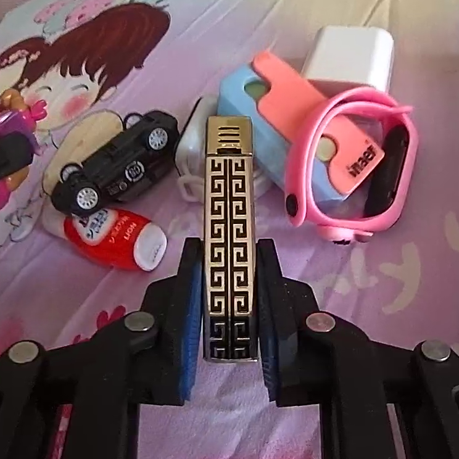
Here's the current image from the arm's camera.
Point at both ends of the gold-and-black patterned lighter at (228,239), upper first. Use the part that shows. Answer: (225,115) and (232,361)
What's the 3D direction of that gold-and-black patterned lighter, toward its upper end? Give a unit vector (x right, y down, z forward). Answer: x=-0.03, y=-0.96, z=0.28
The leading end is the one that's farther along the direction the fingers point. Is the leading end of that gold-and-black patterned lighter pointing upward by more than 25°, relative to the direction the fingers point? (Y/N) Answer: Y
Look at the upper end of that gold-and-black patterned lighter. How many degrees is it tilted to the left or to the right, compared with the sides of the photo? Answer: 1° left.
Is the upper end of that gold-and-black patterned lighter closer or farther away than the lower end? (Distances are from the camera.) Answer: Farther away.
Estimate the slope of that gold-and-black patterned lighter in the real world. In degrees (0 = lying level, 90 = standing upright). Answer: 9°.
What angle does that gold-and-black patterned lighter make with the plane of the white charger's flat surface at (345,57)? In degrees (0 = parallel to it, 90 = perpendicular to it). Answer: 10°.
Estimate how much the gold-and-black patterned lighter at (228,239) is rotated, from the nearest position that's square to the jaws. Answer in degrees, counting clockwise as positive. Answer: -2
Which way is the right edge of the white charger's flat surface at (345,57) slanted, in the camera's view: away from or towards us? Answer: Towards.
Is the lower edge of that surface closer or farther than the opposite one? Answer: Closer.
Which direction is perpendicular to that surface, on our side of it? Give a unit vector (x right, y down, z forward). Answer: x=-0.31, y=-0.43, z=-0.85
